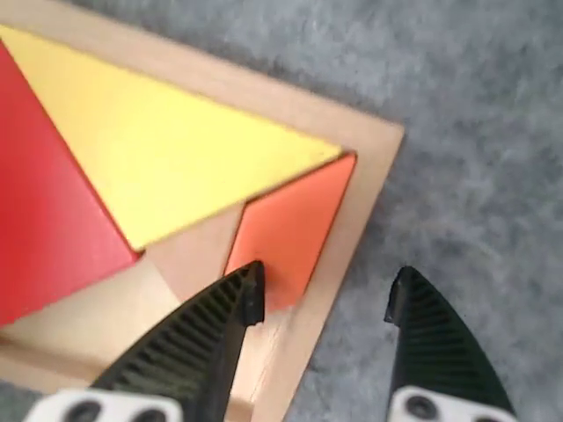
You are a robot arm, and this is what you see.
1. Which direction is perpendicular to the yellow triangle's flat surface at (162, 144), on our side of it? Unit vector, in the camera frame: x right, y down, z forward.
[-0.06, 0.31, -0.95]
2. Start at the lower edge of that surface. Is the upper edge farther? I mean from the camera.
no
